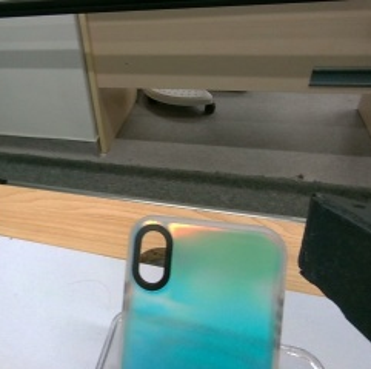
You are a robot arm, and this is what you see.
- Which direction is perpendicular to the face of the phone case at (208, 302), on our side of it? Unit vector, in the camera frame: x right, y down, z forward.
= x=-0.05, y=-0.02, z=-1.00
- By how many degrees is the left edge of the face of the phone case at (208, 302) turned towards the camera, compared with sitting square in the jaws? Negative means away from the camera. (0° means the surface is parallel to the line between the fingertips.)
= -15
